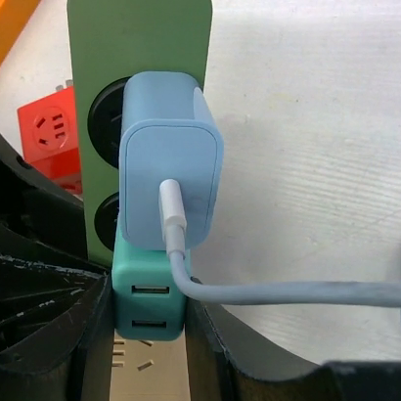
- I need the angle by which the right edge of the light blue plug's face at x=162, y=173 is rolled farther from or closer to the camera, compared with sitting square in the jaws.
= Closer by 2°
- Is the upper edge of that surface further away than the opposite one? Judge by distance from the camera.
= No
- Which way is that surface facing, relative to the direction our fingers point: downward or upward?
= Up
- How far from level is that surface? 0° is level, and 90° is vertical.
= 35°
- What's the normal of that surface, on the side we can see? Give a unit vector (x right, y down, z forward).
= [0.08, 0.40, -0.91]
